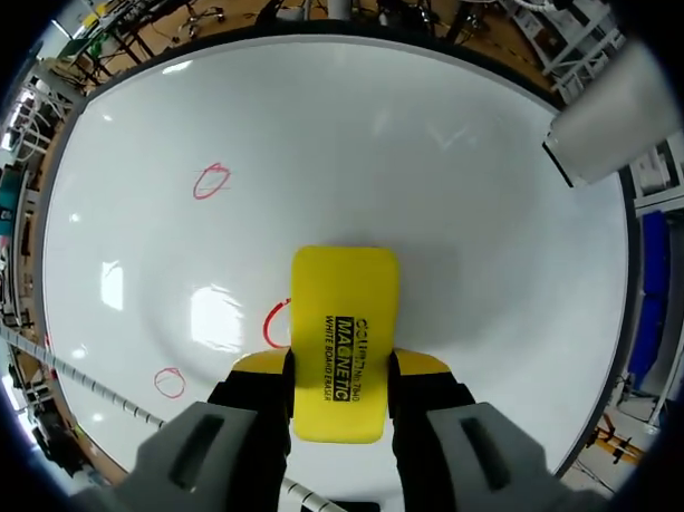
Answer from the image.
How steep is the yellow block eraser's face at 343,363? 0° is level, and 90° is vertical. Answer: 2 degrees.
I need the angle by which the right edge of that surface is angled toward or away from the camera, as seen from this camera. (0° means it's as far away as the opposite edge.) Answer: 1 degree toward.
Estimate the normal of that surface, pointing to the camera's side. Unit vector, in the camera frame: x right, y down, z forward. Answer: [-0.02, -0.03, -1.00]
